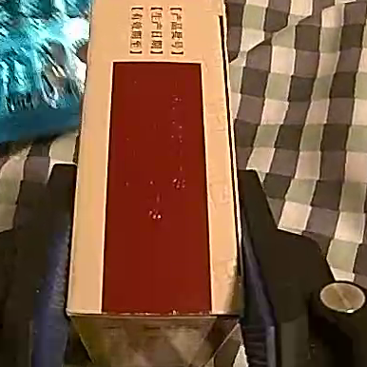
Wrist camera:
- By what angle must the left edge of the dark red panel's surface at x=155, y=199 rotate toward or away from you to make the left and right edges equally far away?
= turn it 2 degrees toward me
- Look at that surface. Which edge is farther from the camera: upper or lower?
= the upper edge
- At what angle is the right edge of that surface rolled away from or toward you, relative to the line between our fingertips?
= 2 degrees toward me
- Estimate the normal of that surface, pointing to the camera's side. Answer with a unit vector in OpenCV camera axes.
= [0.01, -0.43, -0.90]
